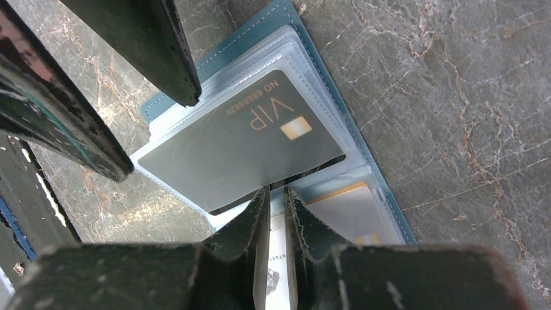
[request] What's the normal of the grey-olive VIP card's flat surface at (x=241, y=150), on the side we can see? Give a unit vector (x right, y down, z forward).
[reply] x=-0.04, y=0.68, z=-0.74
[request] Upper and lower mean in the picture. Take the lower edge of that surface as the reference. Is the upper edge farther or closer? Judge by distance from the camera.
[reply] closer
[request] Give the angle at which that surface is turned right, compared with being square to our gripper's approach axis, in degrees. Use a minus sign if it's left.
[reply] -2
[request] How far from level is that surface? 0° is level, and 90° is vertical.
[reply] 31°
